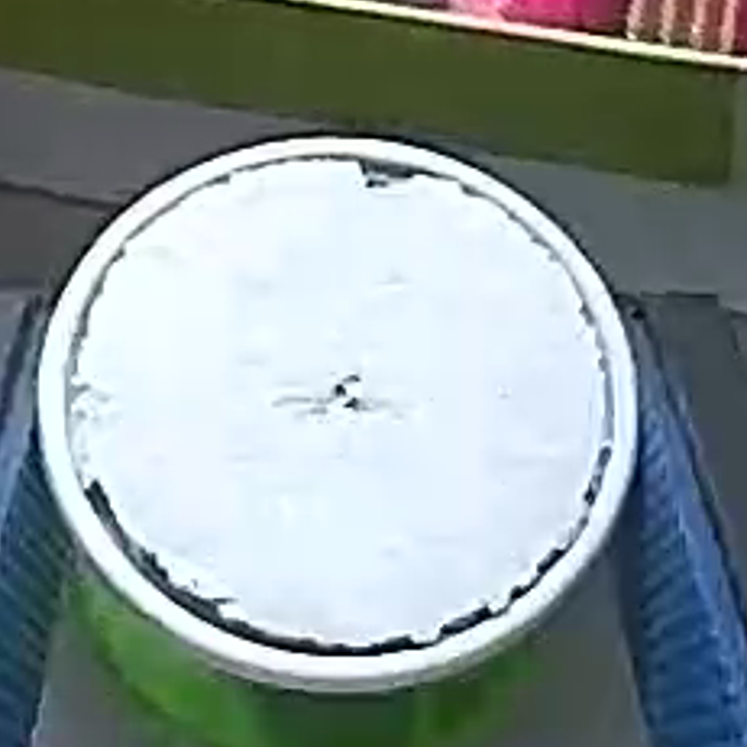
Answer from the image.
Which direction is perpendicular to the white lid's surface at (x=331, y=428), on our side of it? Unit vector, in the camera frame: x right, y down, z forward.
[-0.09, -0.36, -0.93]
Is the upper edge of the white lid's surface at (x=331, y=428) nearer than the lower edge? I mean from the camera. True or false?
false
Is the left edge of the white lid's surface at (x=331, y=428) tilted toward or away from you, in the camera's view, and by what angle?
away from me by 7°
